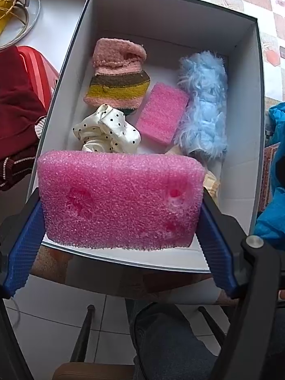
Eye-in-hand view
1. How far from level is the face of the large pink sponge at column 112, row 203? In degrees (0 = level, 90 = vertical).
22°.
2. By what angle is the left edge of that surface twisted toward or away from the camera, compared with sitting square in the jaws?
Away by 1°.
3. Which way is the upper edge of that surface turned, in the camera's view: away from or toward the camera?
Toward.
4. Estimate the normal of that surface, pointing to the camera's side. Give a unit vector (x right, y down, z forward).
(0.08, 0.37, -0.92)
